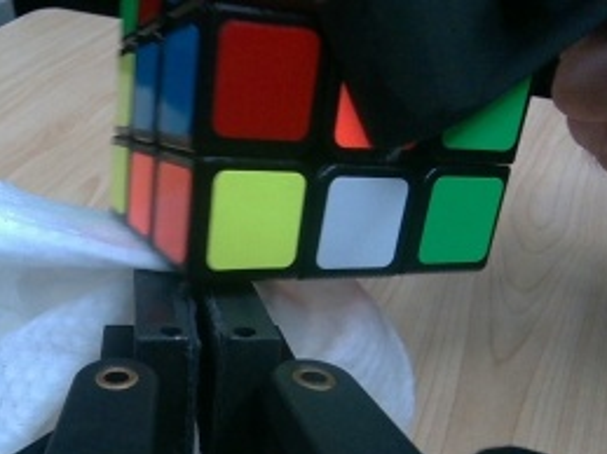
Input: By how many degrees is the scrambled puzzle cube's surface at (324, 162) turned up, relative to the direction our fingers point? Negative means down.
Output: -3
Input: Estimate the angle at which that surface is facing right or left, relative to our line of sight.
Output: Right by 32 deg.
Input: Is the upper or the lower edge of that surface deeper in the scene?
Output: Lower.
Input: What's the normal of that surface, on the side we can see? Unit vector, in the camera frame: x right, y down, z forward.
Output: x=0.49, y=0.27, z=-0.83
